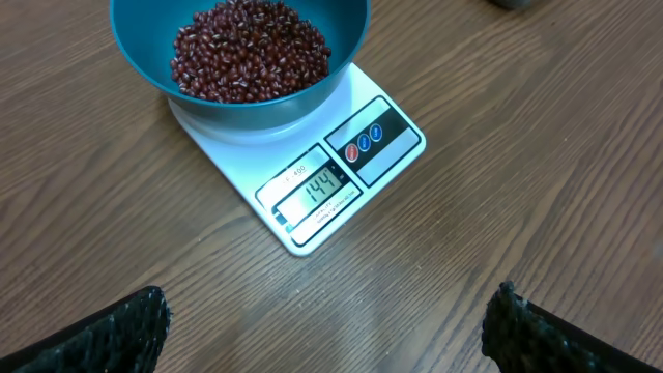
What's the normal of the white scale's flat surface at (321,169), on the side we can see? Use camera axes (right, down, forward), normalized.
(0.12, -0.26, -0.96)
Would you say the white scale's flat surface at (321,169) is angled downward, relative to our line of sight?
No
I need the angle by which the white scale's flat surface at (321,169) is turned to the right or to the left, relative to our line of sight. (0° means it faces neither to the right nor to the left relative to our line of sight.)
Right by 6 degrees
